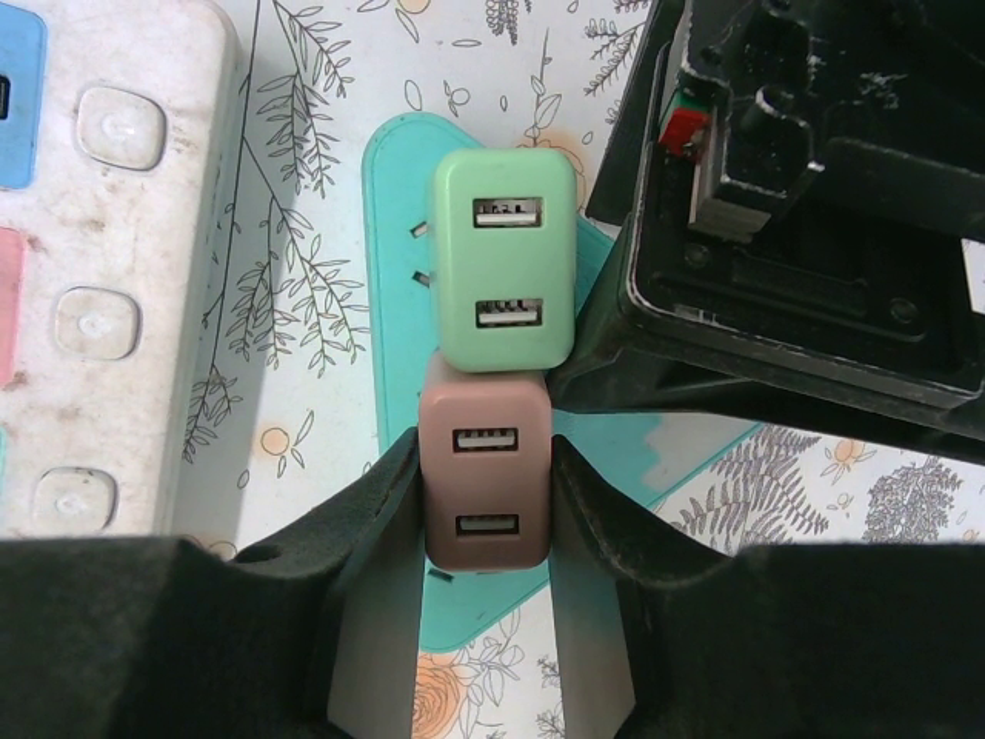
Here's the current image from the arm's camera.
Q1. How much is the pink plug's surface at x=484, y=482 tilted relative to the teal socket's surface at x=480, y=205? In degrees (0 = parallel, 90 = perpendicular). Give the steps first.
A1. Normal (right, down, forward): x=0.04, y=0.22, z=-0.97
Other normal: x=0.10, y=0.28, z=-0.95
Result: 5°

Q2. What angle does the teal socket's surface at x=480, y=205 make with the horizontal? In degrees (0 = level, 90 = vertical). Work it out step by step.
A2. Normal (right, down, forward): x=0.10, y=0.28, z=-0.95
Up: x=0.33, y=0.23, z=-0.91
Result: 14°

